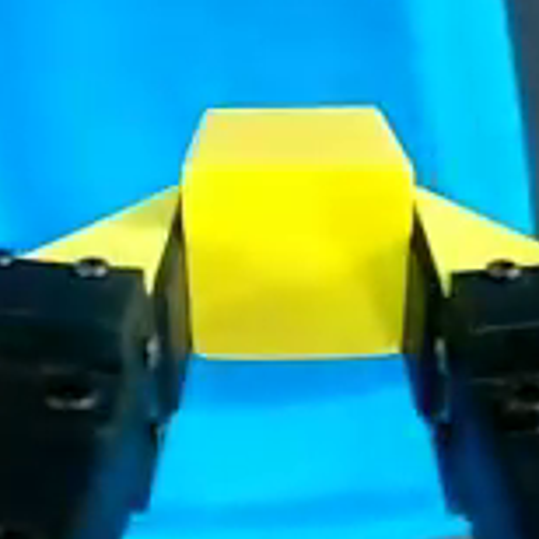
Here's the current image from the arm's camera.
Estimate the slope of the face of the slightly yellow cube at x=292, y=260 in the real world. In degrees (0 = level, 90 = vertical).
6 deg.
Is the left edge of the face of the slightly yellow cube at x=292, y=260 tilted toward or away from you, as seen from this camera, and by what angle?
0 deg.
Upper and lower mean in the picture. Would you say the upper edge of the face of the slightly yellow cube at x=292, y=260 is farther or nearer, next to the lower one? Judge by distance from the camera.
Nearer.
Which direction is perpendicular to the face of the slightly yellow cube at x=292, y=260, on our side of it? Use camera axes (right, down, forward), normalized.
(-0.03, 0.38, -0.92)
